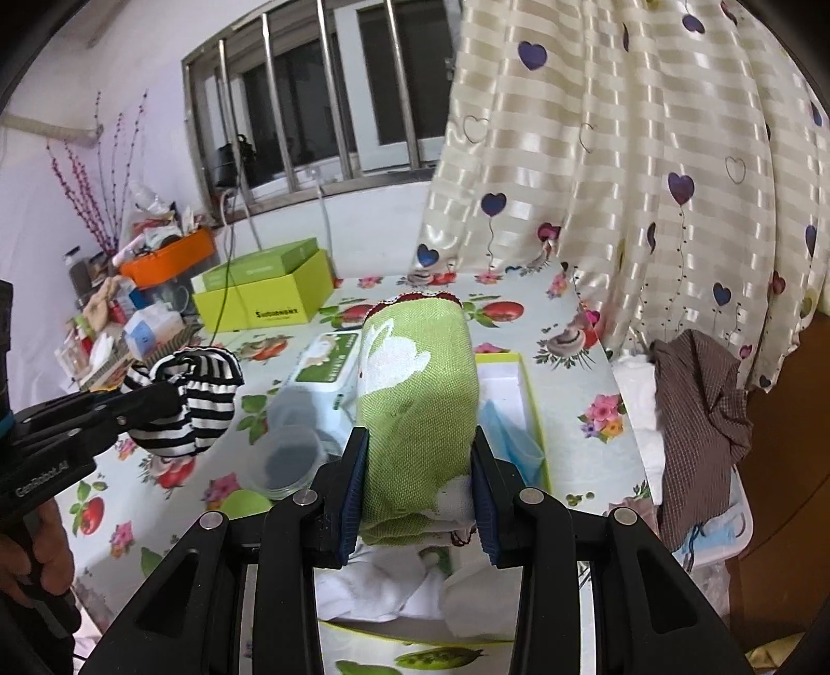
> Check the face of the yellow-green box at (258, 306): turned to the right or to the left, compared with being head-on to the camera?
Left.
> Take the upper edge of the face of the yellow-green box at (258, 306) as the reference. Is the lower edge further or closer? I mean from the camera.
Further.
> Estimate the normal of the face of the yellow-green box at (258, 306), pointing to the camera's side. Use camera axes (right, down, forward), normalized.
[-0.11, 0.55, -0.83]
